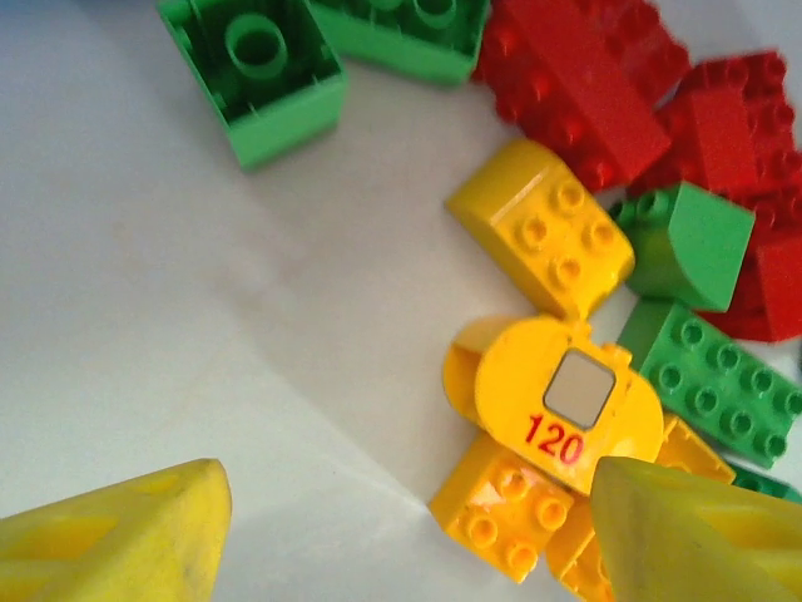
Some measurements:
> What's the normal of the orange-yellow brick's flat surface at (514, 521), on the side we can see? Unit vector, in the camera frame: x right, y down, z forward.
[0.14, 0.01, -0.99]
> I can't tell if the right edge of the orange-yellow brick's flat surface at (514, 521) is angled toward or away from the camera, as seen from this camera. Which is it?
away
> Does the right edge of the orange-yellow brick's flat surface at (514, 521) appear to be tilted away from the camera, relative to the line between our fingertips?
yes
